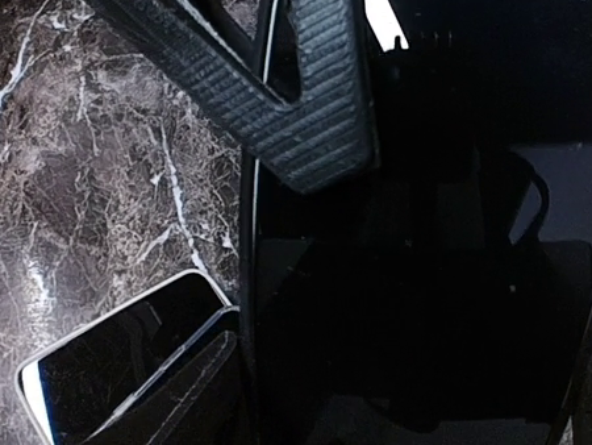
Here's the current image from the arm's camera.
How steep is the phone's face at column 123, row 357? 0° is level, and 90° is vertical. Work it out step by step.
Normal (right, down, forward): x=0.19, y=-0.42, z=-0.89
Up: x=0.17, y=-0.42, z=-0.89
Result: 1°.
